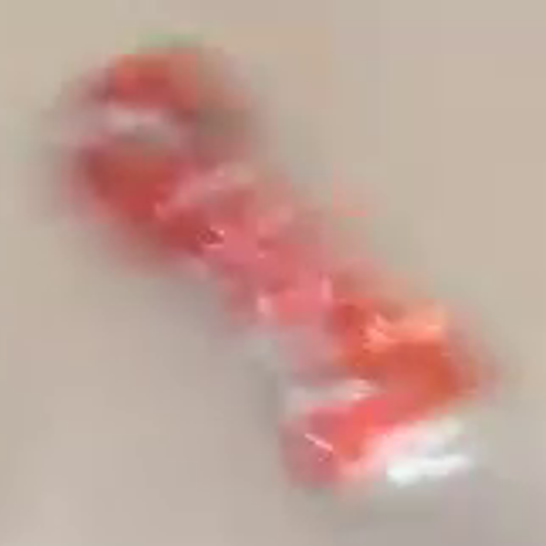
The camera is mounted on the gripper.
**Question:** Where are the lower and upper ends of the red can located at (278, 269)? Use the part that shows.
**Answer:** (447, 478) and (91, 74)

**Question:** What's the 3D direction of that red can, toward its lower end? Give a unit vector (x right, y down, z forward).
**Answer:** x=0.60, y=0.69, z=-0.40

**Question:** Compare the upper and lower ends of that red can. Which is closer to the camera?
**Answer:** Lower

